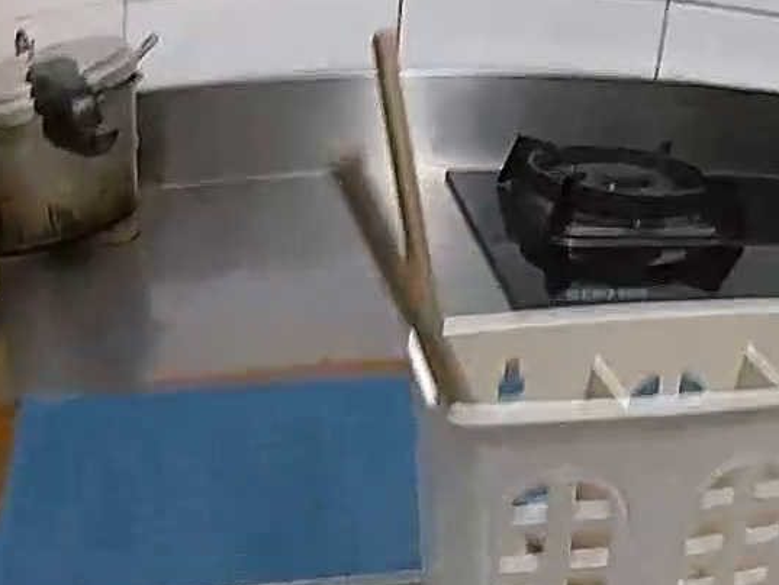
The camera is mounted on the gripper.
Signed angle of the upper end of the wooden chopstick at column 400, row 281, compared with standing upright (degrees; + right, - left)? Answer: -21
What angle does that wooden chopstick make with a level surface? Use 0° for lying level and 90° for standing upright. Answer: 62 deg
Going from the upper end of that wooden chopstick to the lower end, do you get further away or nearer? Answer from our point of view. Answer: Further away
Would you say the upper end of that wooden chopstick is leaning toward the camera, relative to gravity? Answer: Yes
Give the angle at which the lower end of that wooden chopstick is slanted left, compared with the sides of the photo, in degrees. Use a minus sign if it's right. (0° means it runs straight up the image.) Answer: -27
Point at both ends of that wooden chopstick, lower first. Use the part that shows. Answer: column 464, row 404 and column 339, row 158
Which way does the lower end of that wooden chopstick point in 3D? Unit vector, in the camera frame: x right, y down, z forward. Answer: (0.36, 0.67, 0.65)
